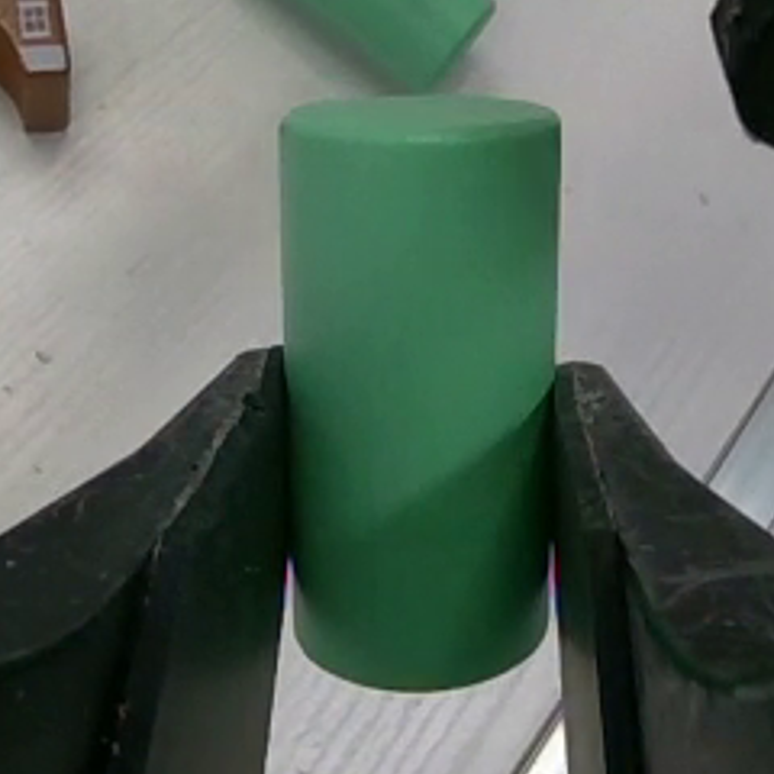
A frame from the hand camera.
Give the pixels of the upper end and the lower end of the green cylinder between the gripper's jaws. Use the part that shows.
<414, 97> and <423, 687>
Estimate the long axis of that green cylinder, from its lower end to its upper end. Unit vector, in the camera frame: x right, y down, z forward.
[-0.02, -0.95, -0.30]
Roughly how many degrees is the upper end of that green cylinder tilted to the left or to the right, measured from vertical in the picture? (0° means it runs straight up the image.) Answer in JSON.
{"direction": "left", "degrees": 1}
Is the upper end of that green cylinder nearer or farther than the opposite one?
Nearer
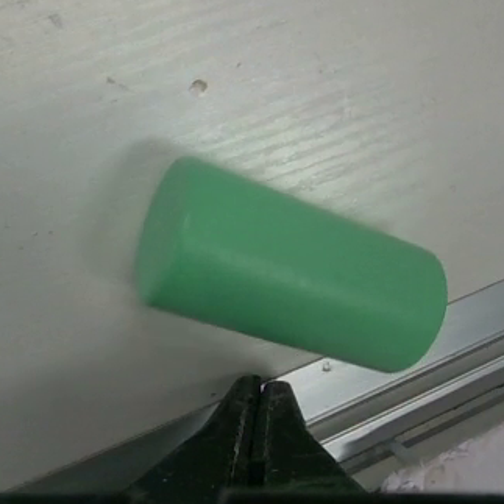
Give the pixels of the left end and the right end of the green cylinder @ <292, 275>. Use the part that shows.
<144, 223> and <440, 326>
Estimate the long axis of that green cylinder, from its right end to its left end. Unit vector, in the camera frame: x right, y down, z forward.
[-0.90, -0.31, -0.30]
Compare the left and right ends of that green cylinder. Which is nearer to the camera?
Left
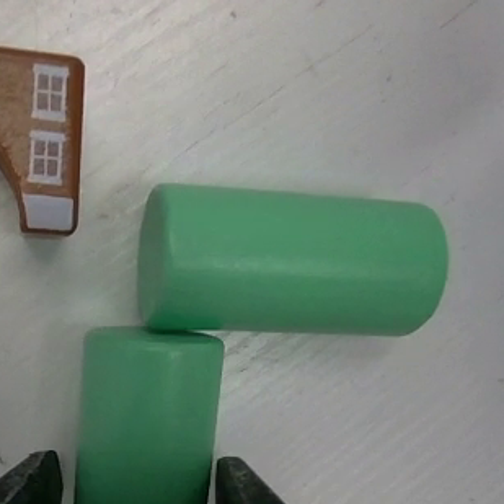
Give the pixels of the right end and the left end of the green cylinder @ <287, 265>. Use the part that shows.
<446, 277> and <139, 254>
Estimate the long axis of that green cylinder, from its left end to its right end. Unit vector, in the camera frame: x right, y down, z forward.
[0.94, 0.08, 0.33]
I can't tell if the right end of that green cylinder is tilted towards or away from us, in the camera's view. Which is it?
Away
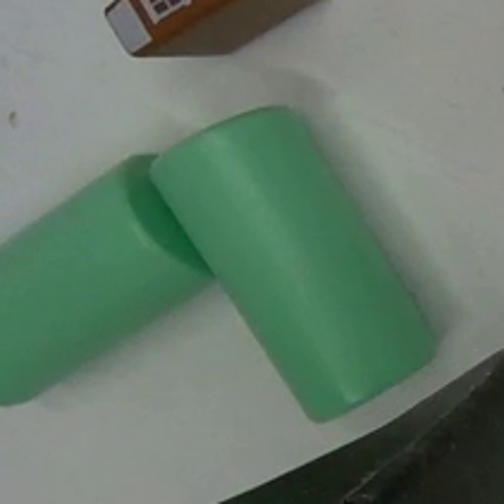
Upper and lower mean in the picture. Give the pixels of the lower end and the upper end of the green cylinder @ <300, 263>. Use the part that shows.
<382, 391> and <213, 126>
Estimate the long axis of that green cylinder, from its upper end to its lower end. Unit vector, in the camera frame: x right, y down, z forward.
[0.50, 0.86, -0.07]
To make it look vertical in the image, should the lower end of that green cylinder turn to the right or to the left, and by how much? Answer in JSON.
{"turn": "left", "degrees": 32}
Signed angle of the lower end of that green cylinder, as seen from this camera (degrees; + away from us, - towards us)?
-2
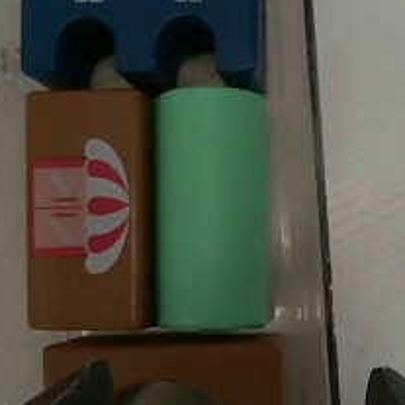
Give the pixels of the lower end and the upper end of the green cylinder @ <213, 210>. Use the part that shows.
<216, 329> and <209, 88>
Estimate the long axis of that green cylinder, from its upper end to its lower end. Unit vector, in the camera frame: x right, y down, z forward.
[0.03, 0.99, -0.15]
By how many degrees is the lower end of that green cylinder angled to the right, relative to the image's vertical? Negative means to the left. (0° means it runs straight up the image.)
2
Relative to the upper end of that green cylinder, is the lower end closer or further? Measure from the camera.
Closer
